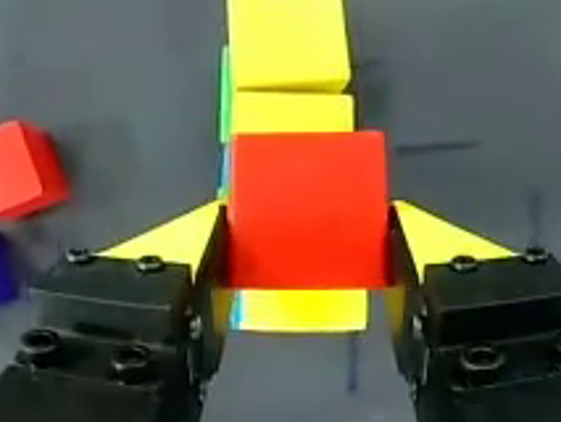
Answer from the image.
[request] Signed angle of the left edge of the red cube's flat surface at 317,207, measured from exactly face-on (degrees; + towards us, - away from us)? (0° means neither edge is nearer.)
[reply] 0
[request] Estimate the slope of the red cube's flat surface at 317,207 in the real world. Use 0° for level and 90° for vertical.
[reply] 7 degrees.
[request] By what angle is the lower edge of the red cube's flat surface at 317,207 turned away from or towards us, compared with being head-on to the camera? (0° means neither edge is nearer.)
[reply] Towards by 5 degrees.
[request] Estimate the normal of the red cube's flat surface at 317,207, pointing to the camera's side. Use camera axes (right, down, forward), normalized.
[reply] (-0.07, -0.07, -0.99)
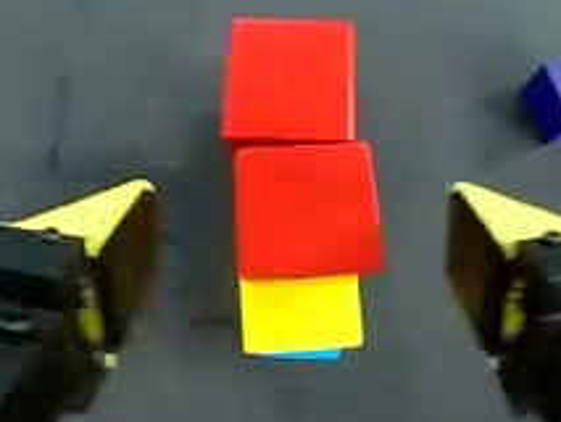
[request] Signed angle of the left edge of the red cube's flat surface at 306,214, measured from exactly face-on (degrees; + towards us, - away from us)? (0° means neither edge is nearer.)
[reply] 3
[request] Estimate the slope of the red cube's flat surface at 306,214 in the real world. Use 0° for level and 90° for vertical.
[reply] 1 degree.
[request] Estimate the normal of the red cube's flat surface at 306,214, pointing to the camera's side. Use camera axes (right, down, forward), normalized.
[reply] (0.01, -0.16, -0.99)
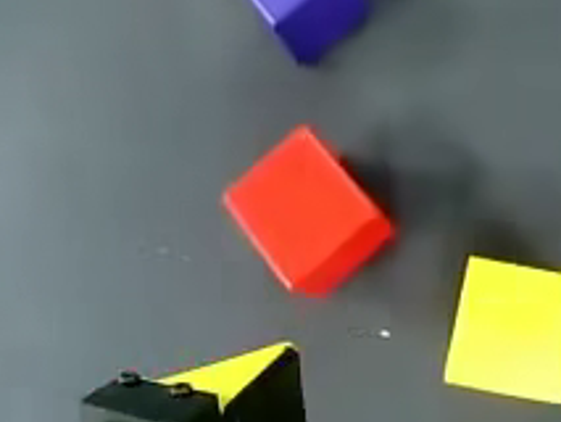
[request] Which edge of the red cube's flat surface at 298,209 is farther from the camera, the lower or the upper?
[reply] Upper.
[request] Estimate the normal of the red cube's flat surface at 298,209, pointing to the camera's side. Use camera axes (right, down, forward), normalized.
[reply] (-0.34, -0.20, -0.92)
